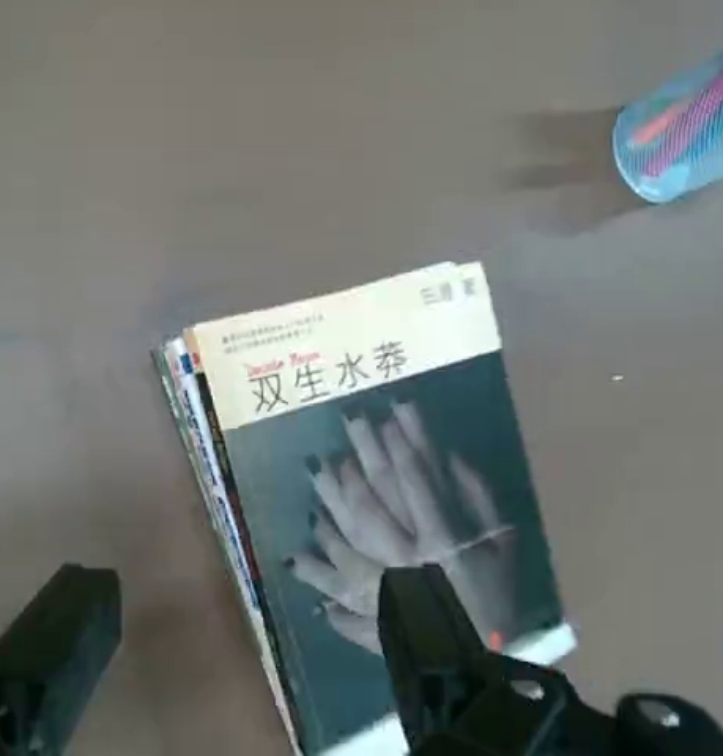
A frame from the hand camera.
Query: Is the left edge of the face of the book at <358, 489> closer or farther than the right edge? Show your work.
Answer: Normal (right, down, forward): (0.45, -0.06, -0.89)
Result: closer
